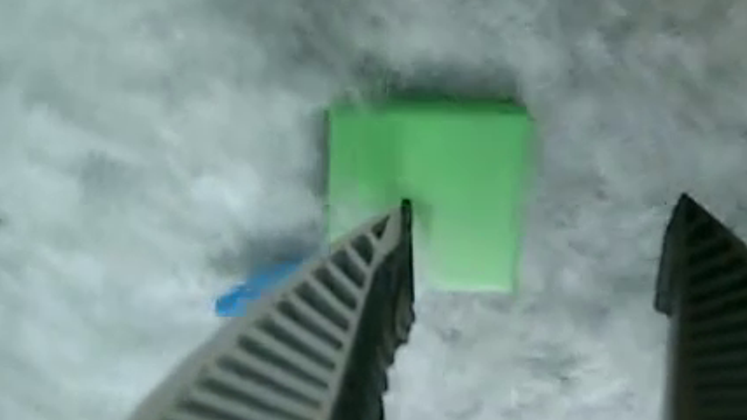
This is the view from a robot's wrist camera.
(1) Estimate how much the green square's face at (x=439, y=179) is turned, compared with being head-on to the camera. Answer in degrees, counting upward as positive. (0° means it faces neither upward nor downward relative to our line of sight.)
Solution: -36
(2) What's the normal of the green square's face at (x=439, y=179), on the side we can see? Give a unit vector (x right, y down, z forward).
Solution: [-0.02, 0.61, -0.79]
